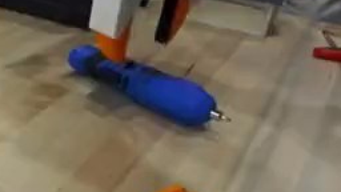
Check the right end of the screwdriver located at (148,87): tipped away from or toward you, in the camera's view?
toward
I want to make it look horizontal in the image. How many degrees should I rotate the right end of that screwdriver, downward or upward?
turn it 24° up
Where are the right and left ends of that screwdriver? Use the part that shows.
(228,122) and (69,53)
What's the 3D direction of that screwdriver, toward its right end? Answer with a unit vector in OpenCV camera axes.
x=0.82, y=0.37, z=-0.44
